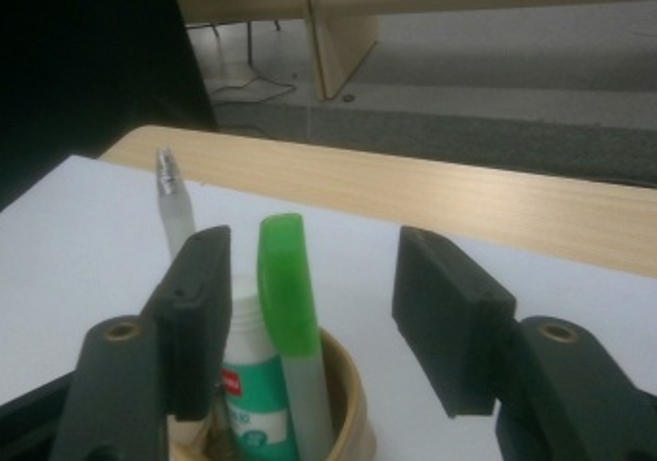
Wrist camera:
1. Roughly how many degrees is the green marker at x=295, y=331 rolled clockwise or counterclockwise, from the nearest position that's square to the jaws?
11 degrees counterclockwise.
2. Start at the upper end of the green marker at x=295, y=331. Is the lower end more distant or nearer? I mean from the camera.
More distant.
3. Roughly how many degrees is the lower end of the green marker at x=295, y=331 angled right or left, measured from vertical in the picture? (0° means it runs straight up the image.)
11 degrees right.
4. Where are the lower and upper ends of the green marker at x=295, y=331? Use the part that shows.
x=320, y=460 and x=272, y=217
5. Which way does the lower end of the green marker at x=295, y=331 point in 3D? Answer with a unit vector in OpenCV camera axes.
(0.13, 0.91, 0.40)
